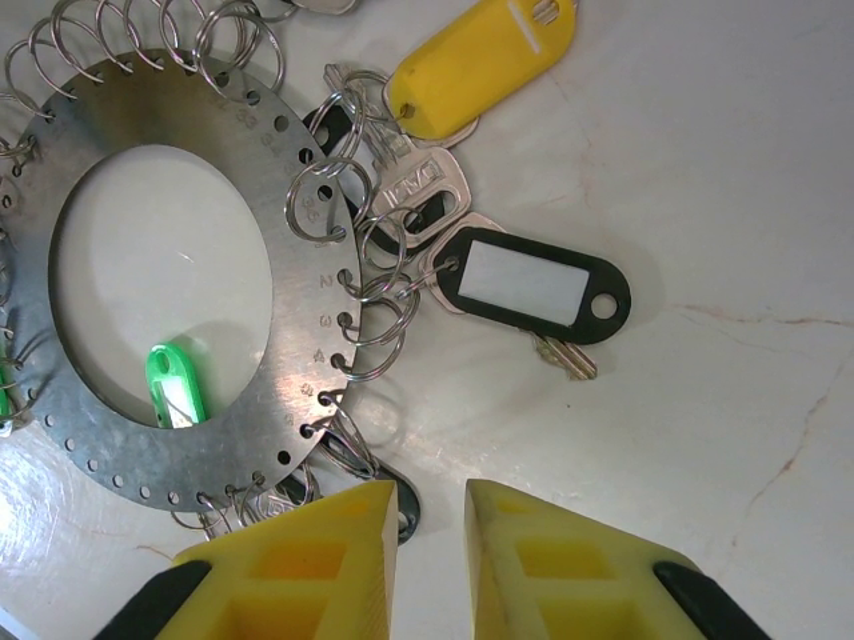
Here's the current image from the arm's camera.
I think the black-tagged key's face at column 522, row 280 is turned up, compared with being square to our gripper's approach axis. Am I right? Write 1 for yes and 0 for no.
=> 1
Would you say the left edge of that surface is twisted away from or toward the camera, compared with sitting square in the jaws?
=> away
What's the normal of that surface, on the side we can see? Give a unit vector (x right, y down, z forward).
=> [-0.24, 0.14, -0.96]
